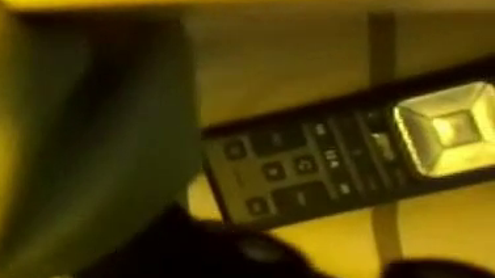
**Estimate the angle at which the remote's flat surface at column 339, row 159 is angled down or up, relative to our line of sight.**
Down by 3 degrees

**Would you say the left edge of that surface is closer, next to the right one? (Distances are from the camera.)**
No

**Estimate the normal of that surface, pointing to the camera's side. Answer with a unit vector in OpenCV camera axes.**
x=-0.25, y=0.04, z=-0.97

